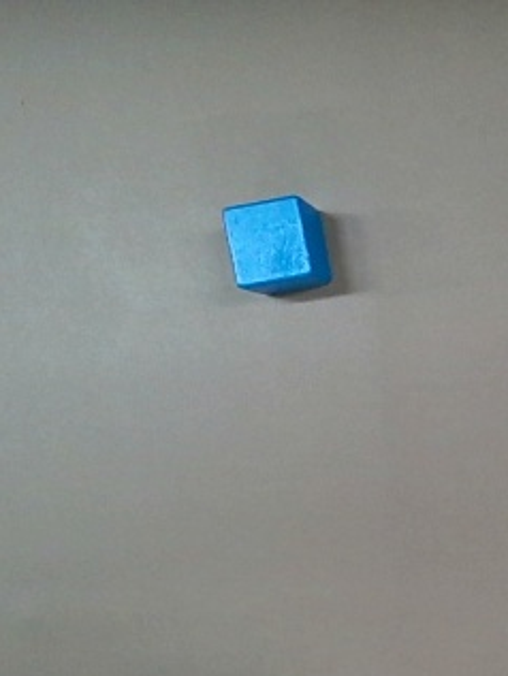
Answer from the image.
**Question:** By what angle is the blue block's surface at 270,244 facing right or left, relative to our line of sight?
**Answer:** 17 deg left.

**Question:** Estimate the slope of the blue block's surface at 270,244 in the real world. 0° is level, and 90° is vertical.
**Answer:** 2 deg.

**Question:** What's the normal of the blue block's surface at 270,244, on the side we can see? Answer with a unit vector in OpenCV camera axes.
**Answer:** [-0.30, -0.04, -0.95]

